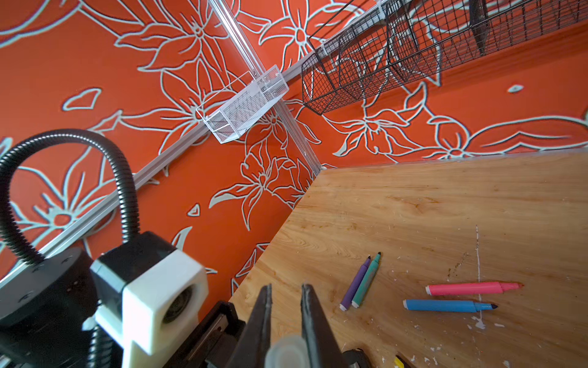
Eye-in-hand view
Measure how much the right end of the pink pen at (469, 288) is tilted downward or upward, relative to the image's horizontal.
Upward by 3 degrees.
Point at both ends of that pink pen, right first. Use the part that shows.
(522, 286) and (426, 291)
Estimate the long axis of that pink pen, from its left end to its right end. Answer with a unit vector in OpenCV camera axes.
(0.82, -0.30, -0.48)
